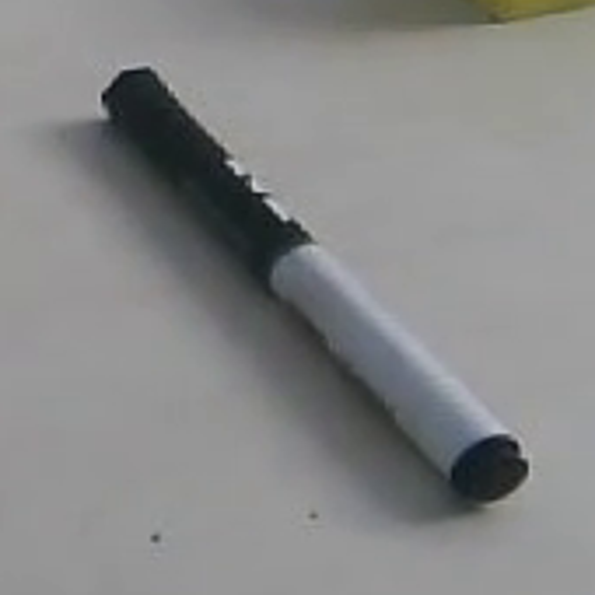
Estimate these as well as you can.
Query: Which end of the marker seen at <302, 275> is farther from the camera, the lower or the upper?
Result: the upper end
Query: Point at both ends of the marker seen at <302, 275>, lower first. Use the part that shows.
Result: <511, 492> and <114, 80>
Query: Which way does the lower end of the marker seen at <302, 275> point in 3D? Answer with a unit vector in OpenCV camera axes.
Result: x=0.51, y=0.59, z=-0.63
